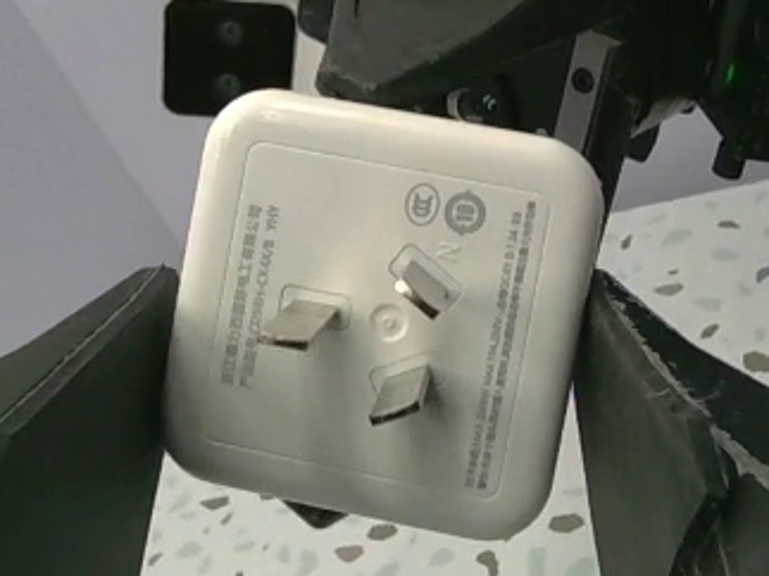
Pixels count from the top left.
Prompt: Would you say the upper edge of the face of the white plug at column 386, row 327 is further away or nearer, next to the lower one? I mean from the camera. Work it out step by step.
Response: Normal (right, down, forward): (-0.12, 0.11, -0.99)
Result: Nearer

